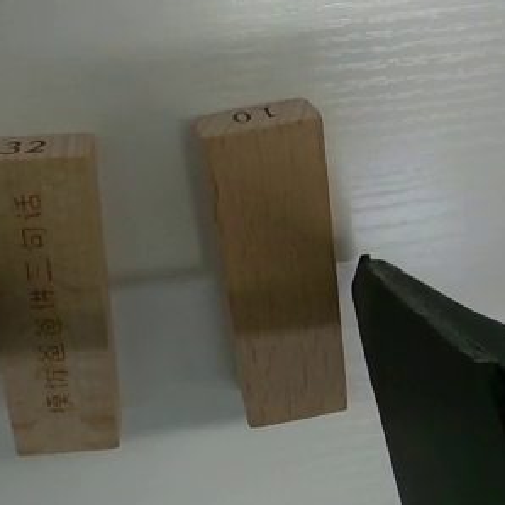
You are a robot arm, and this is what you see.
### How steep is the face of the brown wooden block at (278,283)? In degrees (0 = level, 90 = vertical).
1 deg

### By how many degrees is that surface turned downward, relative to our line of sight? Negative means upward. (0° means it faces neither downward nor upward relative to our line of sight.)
30

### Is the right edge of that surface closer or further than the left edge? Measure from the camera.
Further

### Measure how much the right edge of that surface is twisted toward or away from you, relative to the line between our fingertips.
Away from me by 4 deg

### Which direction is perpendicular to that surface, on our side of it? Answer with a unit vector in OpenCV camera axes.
x=0.15, y=0.45, z=-0.88

